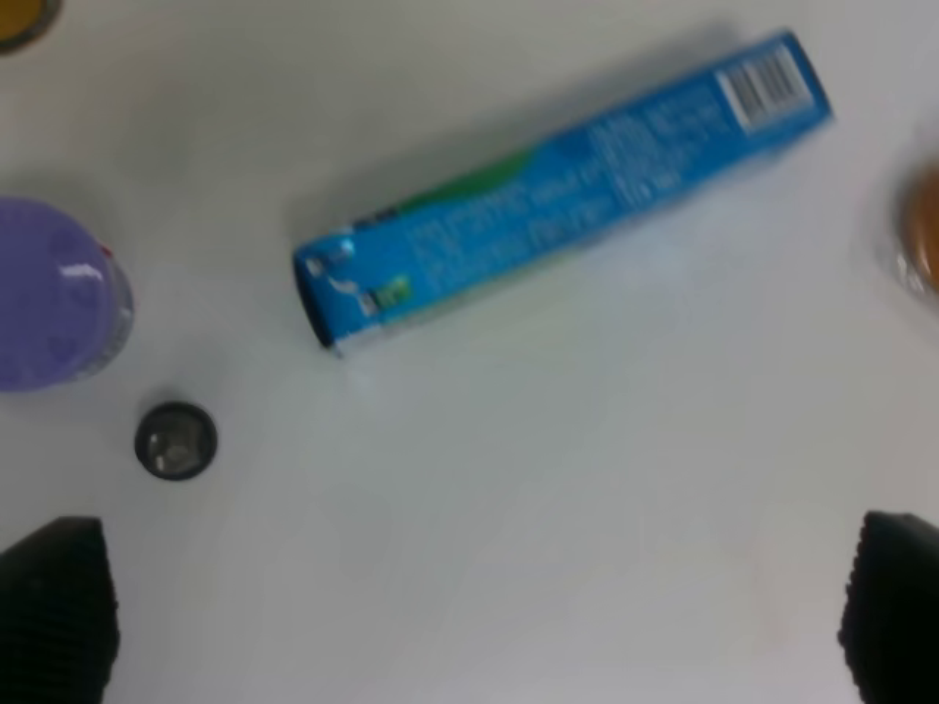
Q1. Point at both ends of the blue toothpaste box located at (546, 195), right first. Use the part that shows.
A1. (813, 65) and (305, 311)

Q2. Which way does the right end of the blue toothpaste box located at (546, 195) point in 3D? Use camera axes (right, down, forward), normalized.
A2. [0.89, -0.44, 0.10]

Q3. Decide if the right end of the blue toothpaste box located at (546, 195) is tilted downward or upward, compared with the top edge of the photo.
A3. Upward.

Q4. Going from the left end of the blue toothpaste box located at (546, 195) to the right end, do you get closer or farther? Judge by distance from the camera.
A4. Farther.

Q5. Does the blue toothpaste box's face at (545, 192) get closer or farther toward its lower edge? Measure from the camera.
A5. Closer.

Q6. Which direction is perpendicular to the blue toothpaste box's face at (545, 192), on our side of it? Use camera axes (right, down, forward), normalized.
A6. [0.06, -0.09, -0.99]

